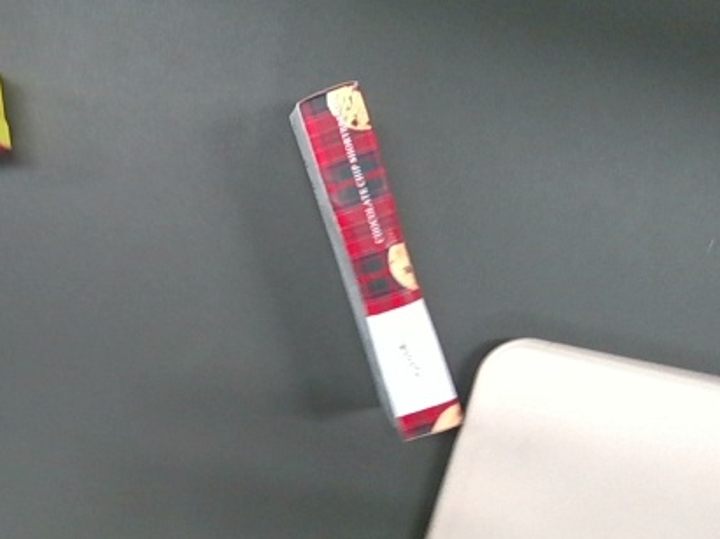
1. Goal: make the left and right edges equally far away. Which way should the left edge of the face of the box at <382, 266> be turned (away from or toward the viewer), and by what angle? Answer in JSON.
{"turn": "away", "degrees": 12}
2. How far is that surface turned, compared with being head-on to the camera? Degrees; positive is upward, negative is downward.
-5
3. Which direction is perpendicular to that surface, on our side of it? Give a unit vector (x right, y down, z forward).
[0.18, 0.09, -0.98]
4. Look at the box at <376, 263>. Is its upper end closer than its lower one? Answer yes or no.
yes
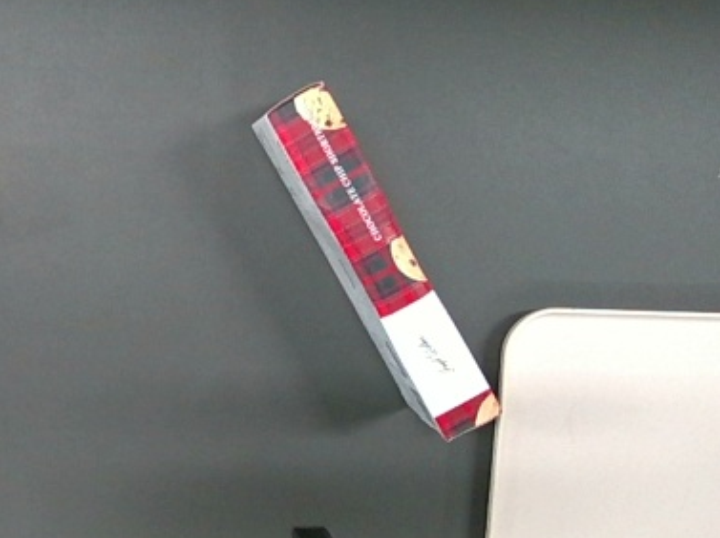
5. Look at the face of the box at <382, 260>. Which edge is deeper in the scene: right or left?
the right edge
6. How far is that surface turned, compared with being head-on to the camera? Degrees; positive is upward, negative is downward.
-3
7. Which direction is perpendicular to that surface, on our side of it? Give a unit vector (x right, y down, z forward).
[0.26, 0.07, -0.96]
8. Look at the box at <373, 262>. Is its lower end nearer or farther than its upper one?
farther
